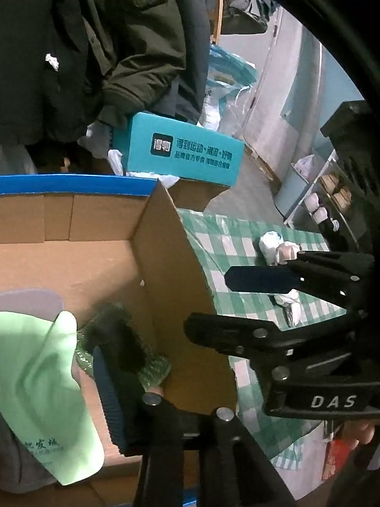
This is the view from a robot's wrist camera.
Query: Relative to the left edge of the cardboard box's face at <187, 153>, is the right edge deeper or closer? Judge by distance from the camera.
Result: Deeper
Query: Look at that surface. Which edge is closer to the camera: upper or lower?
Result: Upper
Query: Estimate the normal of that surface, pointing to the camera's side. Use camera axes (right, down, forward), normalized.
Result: x=0.51, y=0.59, z=-0.63
